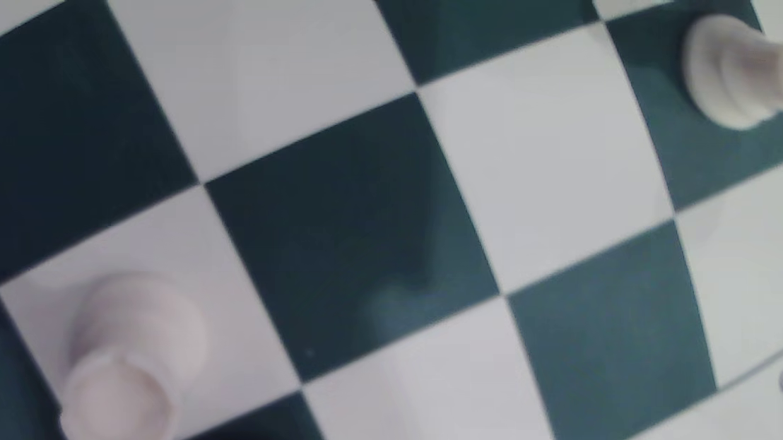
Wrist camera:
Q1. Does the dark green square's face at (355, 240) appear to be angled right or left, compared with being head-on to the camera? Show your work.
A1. Normal (right, down, forward): x=0.20, y=0.14, z=-0.97
Result: right

